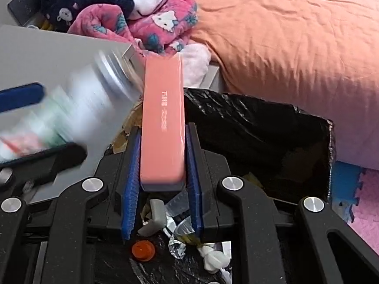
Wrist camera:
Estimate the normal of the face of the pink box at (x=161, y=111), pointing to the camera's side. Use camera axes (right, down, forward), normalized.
x=0.05, y=-0.27, z=-0.96
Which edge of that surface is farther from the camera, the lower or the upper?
the upper edge
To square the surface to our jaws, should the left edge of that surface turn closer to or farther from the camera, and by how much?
turn it 2 degrees closer to the camera
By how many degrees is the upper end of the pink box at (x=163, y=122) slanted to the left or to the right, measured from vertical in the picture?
1 degree to the right
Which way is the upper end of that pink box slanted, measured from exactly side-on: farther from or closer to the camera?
farther from the camera
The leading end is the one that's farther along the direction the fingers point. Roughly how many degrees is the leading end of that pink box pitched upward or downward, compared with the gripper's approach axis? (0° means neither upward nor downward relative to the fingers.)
42 degrees upward
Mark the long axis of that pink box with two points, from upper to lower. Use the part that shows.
(x=164, y=53) and (x=162, y=190)
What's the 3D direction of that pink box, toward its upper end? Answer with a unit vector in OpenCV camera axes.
x=-0.03, y=-0.96, z=0.29
